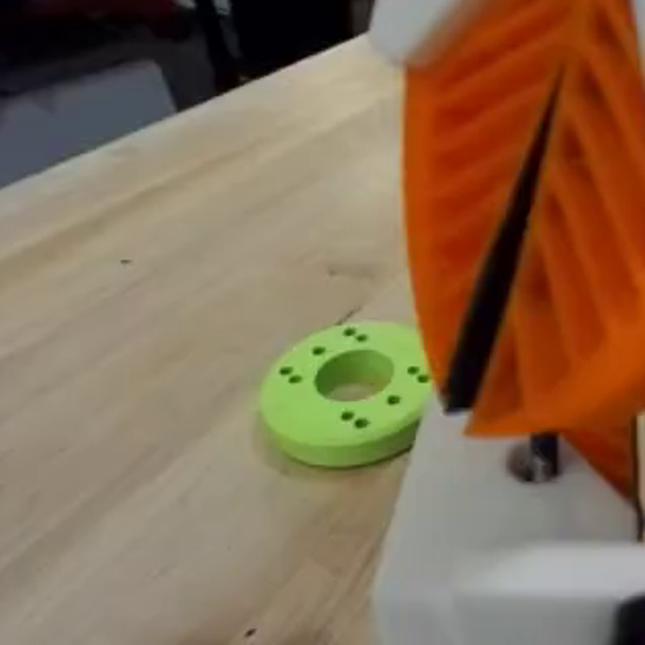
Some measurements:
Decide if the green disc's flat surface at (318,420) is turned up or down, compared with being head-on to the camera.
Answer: up
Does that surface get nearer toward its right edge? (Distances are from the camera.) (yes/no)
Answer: yes
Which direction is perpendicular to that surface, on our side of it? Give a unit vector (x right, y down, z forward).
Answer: [-0.20, -0.77, -0.61]
